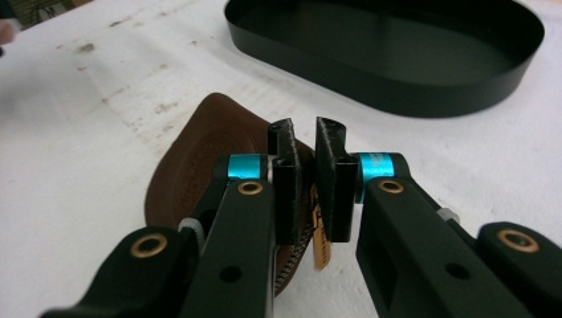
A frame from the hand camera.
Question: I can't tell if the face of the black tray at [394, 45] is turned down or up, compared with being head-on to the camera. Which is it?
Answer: up

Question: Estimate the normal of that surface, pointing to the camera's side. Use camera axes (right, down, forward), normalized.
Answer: [-0.16, -0.62, -0.76]

